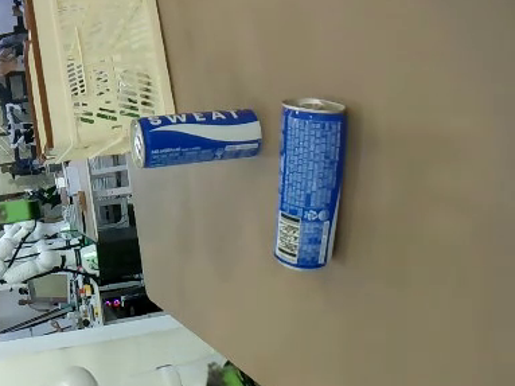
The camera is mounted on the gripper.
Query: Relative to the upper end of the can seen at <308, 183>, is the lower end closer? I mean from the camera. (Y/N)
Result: N
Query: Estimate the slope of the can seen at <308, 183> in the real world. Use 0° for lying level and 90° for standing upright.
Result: 1 degree.
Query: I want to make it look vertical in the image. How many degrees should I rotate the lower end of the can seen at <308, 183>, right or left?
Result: Turn it right by 5 degrees.
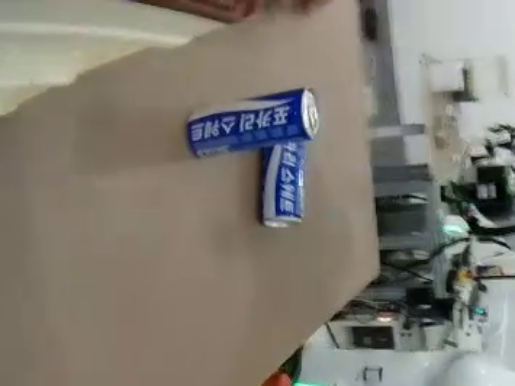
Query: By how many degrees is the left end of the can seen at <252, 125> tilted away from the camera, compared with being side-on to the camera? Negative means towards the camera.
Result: 28
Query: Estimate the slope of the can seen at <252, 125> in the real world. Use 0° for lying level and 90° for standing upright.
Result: 88 degrees.
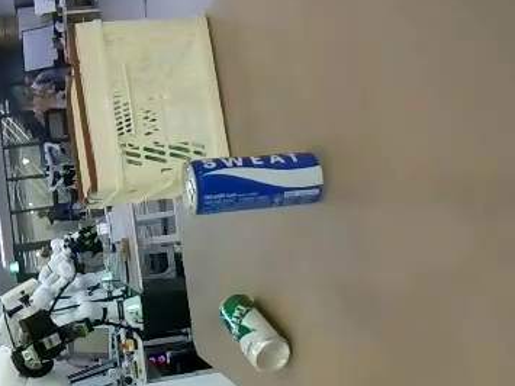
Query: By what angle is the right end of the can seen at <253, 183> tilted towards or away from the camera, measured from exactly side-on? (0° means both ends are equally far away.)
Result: Away from the camera by 20 degrees.
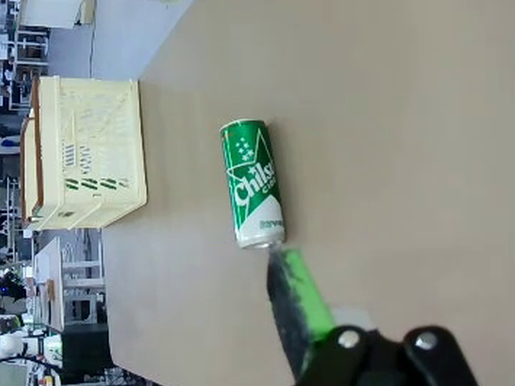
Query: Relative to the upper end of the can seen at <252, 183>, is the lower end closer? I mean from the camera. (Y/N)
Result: Y
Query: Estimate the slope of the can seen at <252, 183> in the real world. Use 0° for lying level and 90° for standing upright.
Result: 3 degrees.
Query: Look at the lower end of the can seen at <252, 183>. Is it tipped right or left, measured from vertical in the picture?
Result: Right.
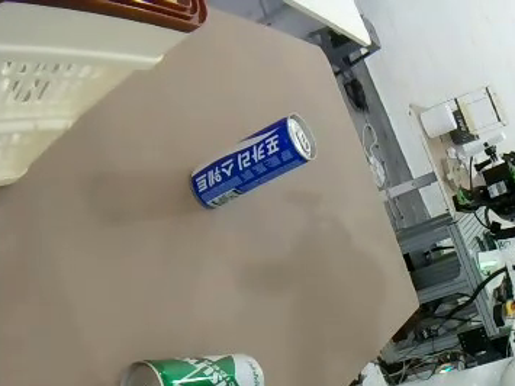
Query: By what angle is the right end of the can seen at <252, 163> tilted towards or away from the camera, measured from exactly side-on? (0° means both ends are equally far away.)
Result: Towards the camera by 27 degrees.
